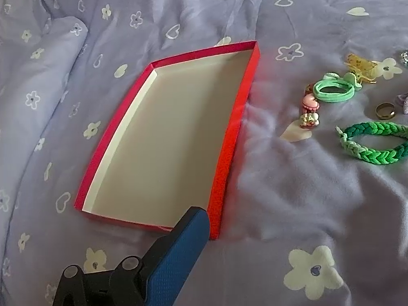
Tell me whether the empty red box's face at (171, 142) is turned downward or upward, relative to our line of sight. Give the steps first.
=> Normal (right, down, forward): [-0.43, -0.58, -0.70]
Result: upward
